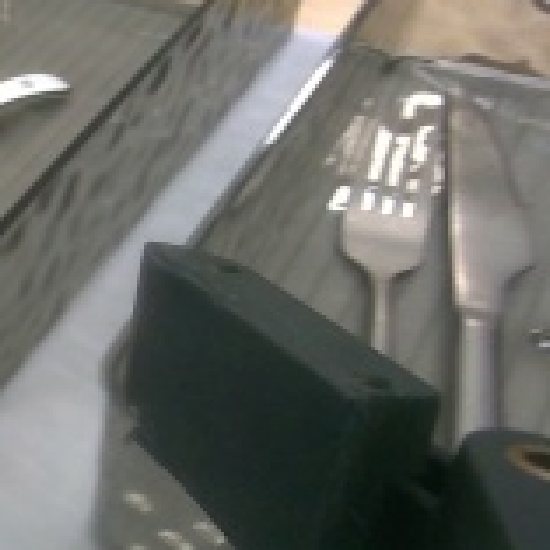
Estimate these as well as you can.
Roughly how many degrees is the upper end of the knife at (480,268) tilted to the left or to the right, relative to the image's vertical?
0°

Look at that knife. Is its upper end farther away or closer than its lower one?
farther away

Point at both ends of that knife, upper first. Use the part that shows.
(481,94) and (481,443)

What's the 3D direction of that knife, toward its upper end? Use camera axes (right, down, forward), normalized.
x=0.14, y=-0.72, z=0.68

